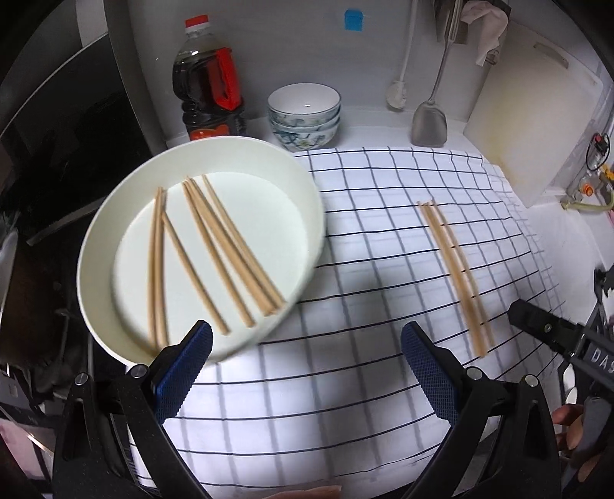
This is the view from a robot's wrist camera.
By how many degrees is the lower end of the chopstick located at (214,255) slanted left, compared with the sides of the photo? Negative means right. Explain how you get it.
Ends: lower (252,326); upper (182,182)
Result: -26
